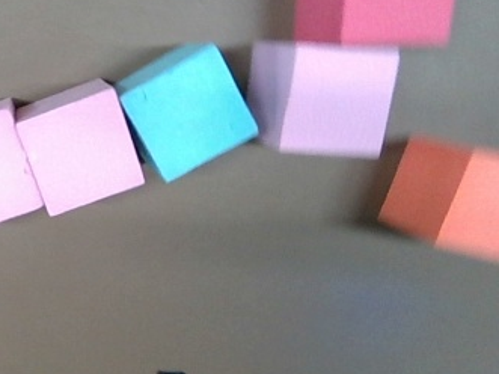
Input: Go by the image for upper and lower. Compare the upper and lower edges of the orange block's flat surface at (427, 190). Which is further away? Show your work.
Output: Normal (right, down, forward): [-0.89, -0.22, -0.40]
Result: The upper edge
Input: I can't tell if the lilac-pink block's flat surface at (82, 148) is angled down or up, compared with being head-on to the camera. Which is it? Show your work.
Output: Normal (right, down, forward): [0.35, 0.25, -0.90]
Result: Down
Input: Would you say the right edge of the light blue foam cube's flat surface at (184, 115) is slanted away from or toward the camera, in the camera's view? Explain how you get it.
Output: Normal (right, down, forward): [0.35, 0.24, -0.90]
Result: Away from the camera
